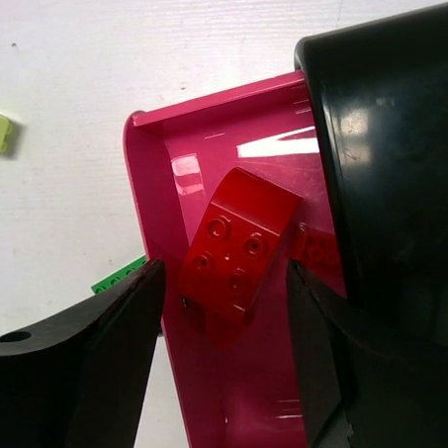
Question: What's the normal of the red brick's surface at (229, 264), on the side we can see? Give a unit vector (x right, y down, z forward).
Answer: [-0.33, 0.14, -0.93]

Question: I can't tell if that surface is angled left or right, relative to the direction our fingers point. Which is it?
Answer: Left.

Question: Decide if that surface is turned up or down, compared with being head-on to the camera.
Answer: Down.

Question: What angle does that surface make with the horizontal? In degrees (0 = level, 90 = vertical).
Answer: 11 degrees.

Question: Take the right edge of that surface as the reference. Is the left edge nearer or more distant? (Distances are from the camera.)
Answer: More distant.

